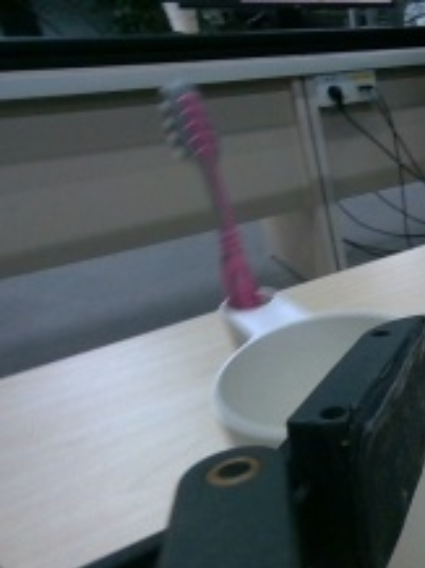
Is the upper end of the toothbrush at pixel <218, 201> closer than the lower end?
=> yes
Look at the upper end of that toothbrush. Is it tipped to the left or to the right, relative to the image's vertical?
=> left
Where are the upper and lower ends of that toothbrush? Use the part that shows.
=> <184, 82> and <249, 308>
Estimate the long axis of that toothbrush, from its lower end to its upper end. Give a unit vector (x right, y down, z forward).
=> [-0.23, -0.85, -0.47]
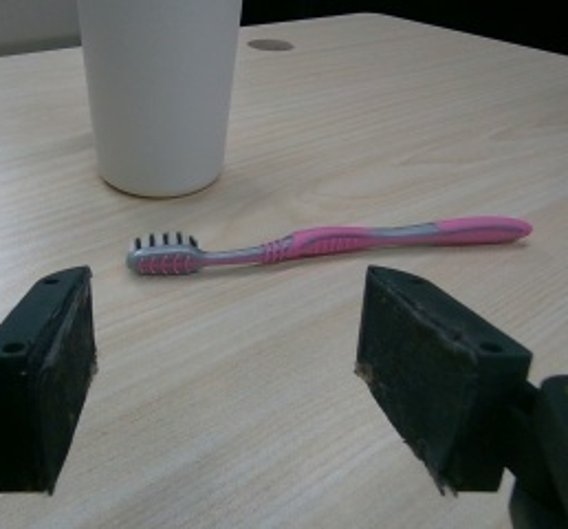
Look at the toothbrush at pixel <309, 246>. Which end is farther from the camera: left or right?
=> right
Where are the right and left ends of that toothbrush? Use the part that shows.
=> <531, 222> and <126, 265>
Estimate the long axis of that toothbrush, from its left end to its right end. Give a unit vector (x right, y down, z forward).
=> [0.93, -0.11, 0.36]
